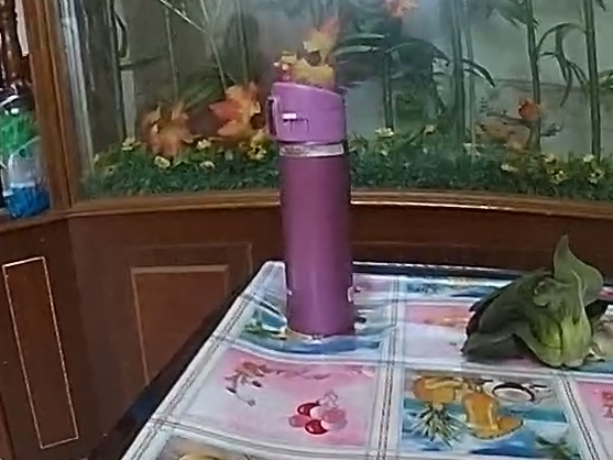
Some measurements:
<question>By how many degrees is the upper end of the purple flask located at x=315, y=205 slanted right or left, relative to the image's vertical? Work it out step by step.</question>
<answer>Ends: upper x=301, y=75; lower x=323, y=338
Result: 5° left</answer>
